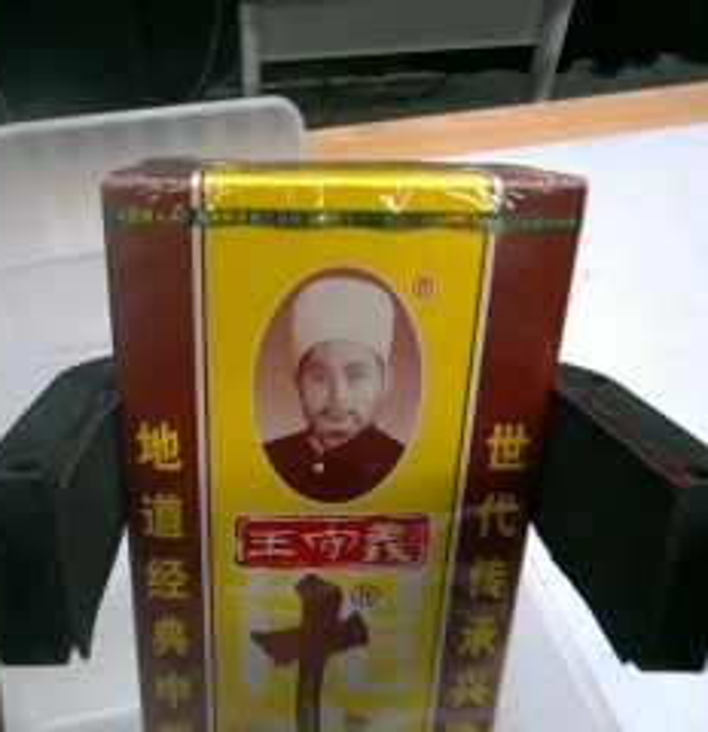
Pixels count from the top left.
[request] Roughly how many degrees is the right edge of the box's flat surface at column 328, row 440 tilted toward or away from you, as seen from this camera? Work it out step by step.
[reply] Normal (right, down, forward): (0.14, 0.31, -0.94)
Result: away from me by 6 degrees
